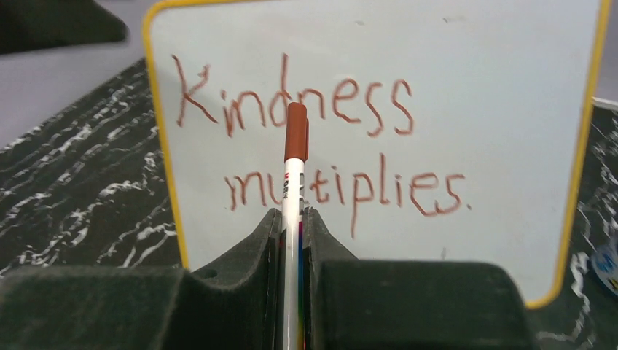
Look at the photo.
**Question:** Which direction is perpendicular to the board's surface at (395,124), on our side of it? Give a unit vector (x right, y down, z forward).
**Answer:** x=-0.09, y=0.25, z=-0.96

